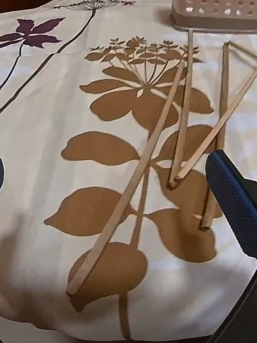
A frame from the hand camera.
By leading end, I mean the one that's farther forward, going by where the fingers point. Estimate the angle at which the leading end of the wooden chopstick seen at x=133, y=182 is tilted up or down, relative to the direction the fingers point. 26 degrees up.
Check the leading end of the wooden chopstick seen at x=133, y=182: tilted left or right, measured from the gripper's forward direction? Right.
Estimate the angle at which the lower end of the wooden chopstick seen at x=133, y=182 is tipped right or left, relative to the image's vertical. 26 degrees left.
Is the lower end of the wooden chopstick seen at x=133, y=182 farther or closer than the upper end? Closer.
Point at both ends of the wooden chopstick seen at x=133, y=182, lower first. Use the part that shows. x=70, y=295 and x=185, y=61
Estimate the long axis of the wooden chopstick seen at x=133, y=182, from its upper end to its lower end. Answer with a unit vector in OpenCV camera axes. [-0.39, 0.79, -0.48]
